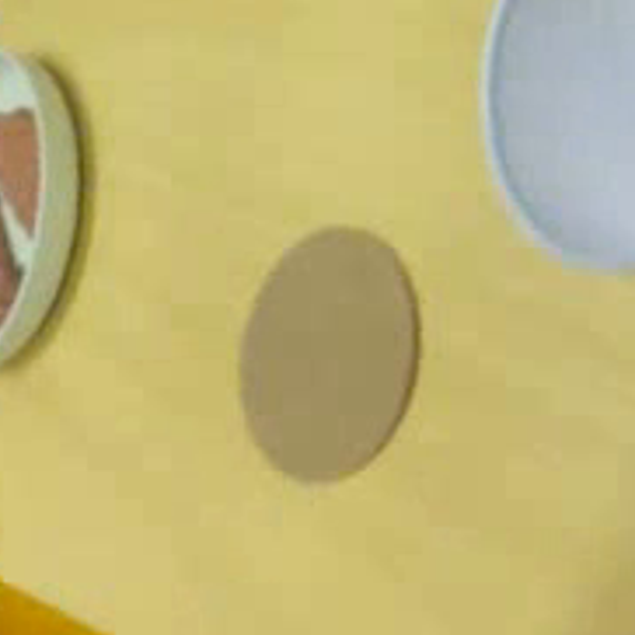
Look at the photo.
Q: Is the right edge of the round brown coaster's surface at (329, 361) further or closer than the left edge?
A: Closer.
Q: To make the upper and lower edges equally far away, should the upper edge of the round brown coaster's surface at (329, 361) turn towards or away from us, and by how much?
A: Turn it 6 degrees towards us.
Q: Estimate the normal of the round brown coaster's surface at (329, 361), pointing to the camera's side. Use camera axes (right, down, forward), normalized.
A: [-0.80, -0.08, -0.60]
